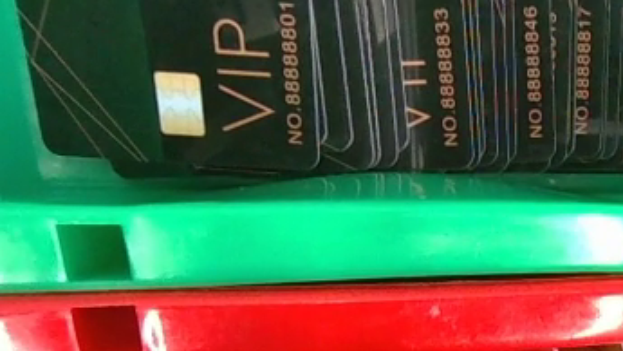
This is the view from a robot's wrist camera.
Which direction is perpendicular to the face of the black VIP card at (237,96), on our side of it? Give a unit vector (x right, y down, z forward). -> (-0.25, -0.01, -0.97)
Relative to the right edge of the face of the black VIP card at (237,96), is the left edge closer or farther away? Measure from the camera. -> Farther away
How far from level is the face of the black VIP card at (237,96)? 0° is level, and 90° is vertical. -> 17 deg
